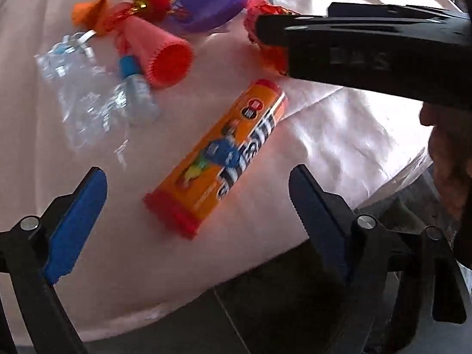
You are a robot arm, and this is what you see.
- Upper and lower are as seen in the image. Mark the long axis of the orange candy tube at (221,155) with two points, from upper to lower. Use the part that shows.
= (277,83) and (163,224)
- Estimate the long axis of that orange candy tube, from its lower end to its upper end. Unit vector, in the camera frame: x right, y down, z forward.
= x=0.55, y=-0.75, z=0.36
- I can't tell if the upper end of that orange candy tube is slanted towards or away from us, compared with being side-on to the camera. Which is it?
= Away
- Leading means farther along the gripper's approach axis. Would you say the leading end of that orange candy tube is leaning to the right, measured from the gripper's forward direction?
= Yes
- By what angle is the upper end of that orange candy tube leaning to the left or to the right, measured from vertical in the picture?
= 39 degrees right
